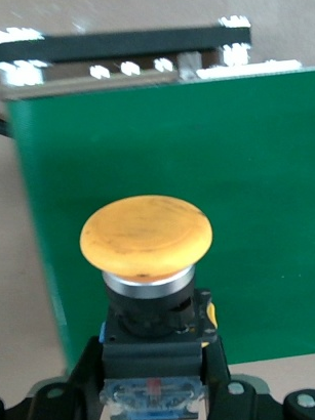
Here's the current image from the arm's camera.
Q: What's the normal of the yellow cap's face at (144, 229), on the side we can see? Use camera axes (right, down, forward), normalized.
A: x=-0.03, y=-0.77, z=-0.63
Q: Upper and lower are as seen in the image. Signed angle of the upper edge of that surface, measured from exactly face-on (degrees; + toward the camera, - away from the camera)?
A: -48
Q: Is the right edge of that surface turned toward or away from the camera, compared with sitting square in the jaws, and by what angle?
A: 1 degree away from the camera
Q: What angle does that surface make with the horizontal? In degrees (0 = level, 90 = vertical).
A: 68 degrees
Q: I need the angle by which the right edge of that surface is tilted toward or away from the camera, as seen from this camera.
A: 5 degrees toward the camera
